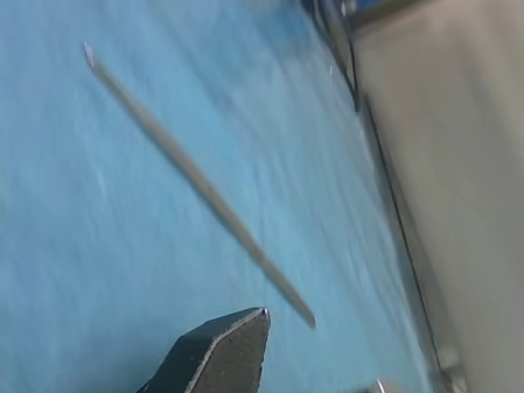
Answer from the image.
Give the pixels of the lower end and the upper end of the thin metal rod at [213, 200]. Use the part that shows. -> [316, 325] and [83, 44]
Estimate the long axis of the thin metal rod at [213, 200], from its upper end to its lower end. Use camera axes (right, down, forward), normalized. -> [0.47, 0.68, 0.55]
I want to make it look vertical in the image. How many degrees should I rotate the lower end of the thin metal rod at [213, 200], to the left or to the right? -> turn it left by 40°
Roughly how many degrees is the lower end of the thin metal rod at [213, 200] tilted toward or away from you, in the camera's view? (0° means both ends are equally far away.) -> away by 35°
